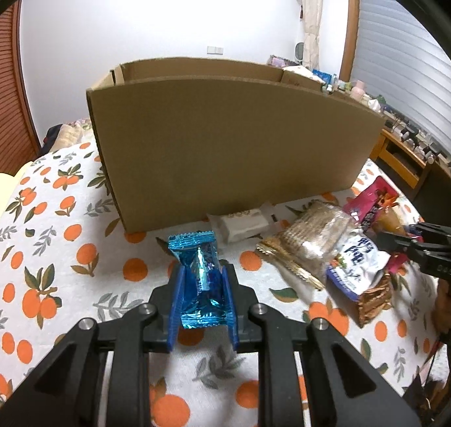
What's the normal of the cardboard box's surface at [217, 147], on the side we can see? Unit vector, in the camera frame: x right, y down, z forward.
x=0.36, y=0.74, z=-0.57
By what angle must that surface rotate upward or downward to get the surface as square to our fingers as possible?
turn it upward by 37°
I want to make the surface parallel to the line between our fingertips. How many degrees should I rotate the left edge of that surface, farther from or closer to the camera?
turn it farther from the camera by 18°
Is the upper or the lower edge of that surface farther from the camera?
the lower edge
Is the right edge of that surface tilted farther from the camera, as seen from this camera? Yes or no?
yes
